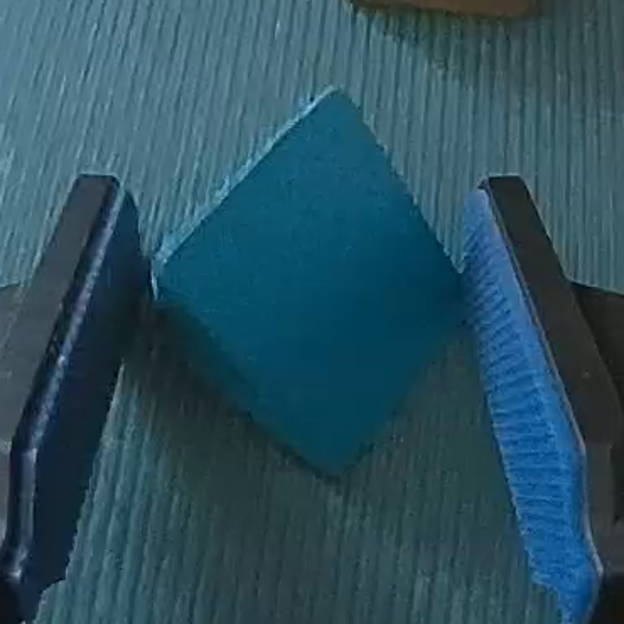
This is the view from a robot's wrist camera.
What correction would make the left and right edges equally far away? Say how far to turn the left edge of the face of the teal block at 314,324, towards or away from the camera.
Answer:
Turn it away from the camera by 29 degrees.
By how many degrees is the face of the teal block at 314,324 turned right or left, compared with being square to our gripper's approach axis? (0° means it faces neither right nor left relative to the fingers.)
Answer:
Right by 30 degrees.
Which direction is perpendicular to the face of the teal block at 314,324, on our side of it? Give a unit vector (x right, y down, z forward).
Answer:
x=0.48, y=0.18, z=-0.86
